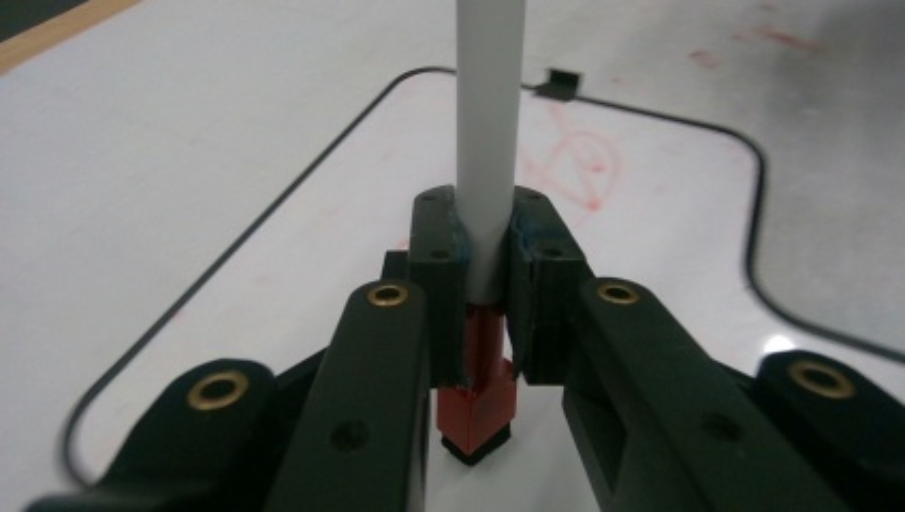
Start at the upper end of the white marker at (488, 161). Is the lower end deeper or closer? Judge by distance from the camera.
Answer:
Deeper
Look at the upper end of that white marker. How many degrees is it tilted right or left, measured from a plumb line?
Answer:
Right by 2°
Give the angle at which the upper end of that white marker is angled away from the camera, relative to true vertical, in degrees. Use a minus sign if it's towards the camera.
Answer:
26
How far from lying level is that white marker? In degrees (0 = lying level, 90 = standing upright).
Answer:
64°
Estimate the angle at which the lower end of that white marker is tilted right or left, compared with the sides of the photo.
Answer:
Left by 1°
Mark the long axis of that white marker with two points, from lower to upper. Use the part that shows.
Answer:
(486, 304) and (490, 0)
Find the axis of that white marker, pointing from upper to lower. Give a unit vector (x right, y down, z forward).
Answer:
x=0.02, y=0.90, z=0.43
